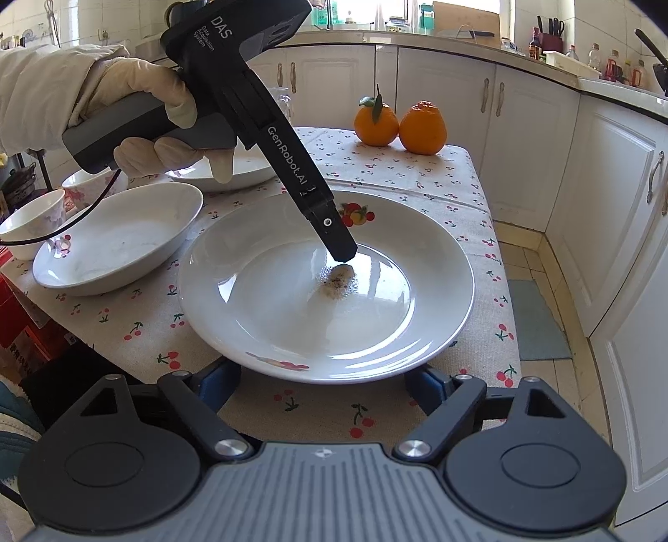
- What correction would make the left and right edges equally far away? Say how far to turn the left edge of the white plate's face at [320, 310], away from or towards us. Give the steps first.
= Normal (right, down, forward): [0.06, -0.78, -0.62]
Result: turn it away from us by 2°
